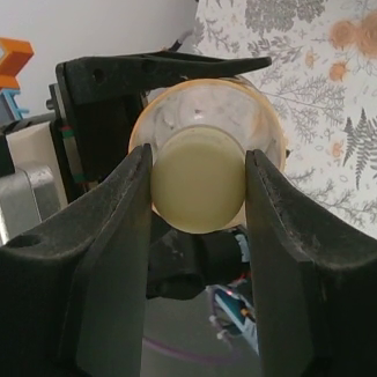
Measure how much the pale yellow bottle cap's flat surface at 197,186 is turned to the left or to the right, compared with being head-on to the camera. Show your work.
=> Normal (right, down, forward): [-0.02, 0.39, -0.92]
Result: 0 degrees
